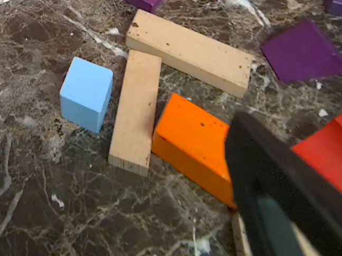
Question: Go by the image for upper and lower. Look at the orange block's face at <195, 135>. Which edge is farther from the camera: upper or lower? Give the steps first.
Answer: Normal (right, down, forward): (0.16, -0.39, -0.91)
Result: Upper.

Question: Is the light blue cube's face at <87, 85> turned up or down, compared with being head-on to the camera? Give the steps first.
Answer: Normal (right, down, forward): (0.17, -0.40, -0.90)
Result: Up.

